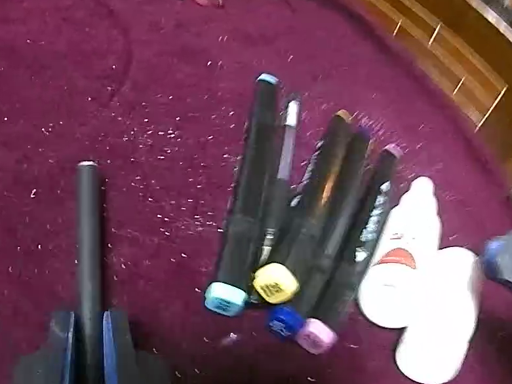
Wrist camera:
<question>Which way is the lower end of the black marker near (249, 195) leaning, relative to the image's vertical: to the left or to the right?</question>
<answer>left</answer>
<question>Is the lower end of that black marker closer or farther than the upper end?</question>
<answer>closer</answer>
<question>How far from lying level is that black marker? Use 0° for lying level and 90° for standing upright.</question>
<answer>2 degrees</answer>
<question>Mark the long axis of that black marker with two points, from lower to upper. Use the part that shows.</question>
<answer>(219, 314) and (268, 74)</answer>
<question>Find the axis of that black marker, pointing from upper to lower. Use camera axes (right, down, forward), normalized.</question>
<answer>(-0.13, 0.68, -0.72)</answer>
